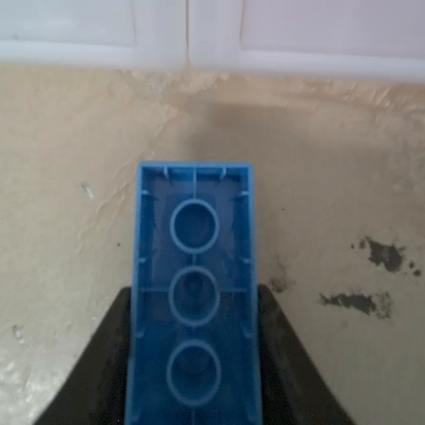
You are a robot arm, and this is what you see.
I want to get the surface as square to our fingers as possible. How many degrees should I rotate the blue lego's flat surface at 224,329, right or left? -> Turn it left by 1 deg
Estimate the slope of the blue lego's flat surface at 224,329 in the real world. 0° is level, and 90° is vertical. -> 8 deg
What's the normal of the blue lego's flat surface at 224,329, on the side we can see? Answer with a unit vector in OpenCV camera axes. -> (0.08, -0.08, -0.99)
